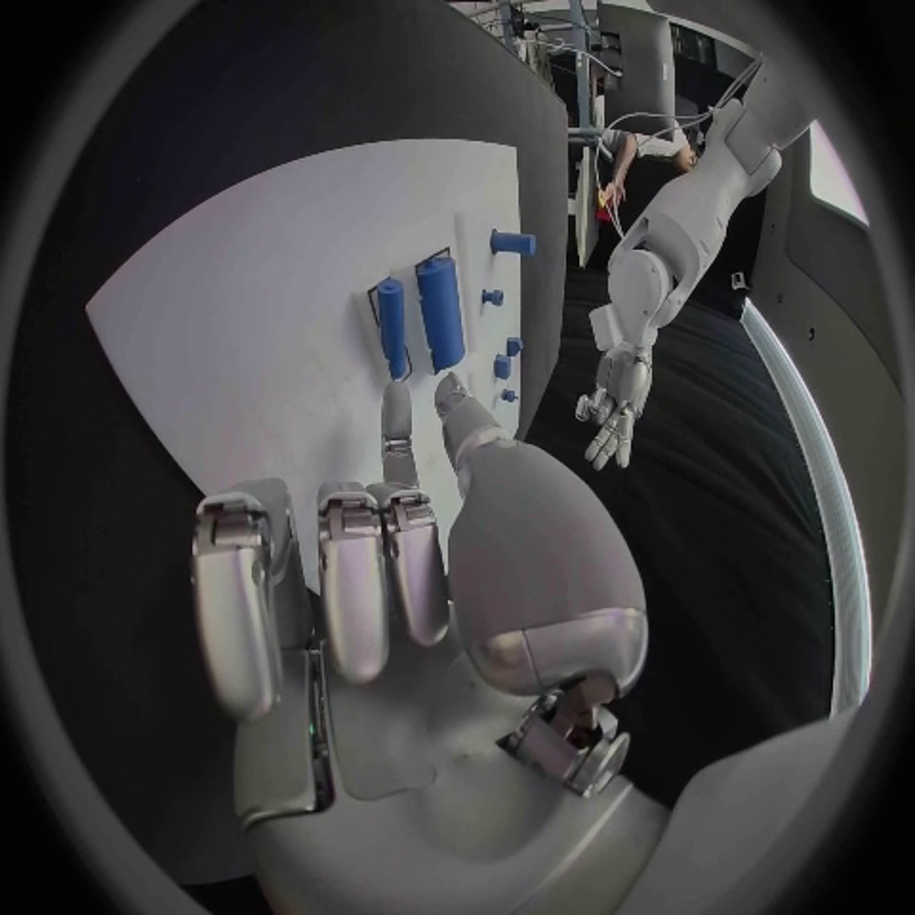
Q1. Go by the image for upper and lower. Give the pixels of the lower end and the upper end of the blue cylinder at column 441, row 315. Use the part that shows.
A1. column 451, row 369 and column 432, row 259

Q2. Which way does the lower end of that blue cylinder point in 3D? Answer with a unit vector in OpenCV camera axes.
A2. [0.15, 0.65, 0.75]

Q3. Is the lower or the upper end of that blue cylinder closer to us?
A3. Upper.

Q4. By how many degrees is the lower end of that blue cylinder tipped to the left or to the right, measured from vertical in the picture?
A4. 10 degrees right.

